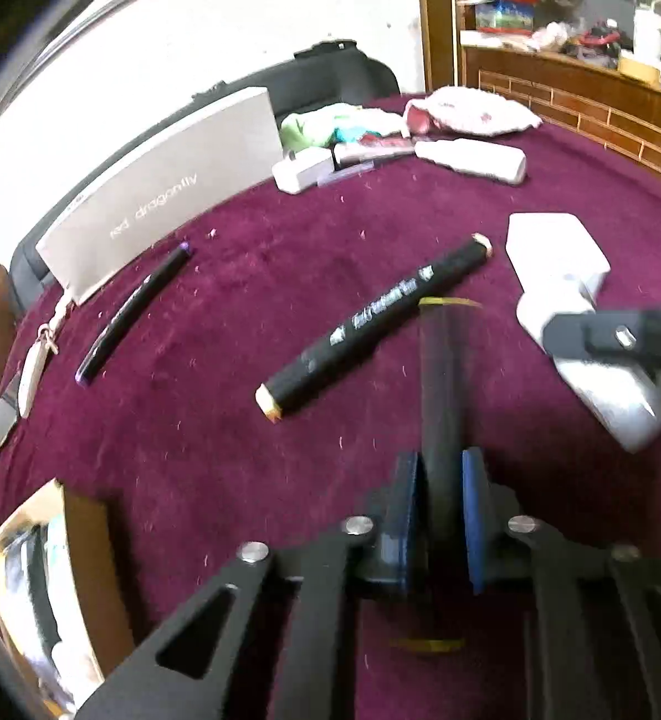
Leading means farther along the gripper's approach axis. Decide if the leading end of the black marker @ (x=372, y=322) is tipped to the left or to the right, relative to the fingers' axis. Right
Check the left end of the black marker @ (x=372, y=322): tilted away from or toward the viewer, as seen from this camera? Toward
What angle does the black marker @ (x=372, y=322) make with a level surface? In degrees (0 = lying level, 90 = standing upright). 1°
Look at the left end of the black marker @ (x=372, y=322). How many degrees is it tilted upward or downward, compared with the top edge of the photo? Down by 36°
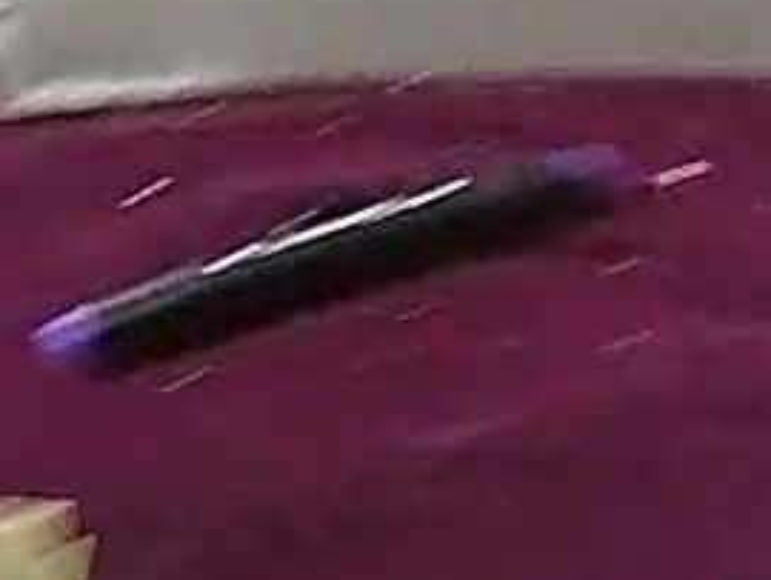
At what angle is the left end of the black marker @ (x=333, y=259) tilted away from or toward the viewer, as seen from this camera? Toward by 21°
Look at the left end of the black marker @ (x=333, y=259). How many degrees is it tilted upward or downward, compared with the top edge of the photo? Down by 19°
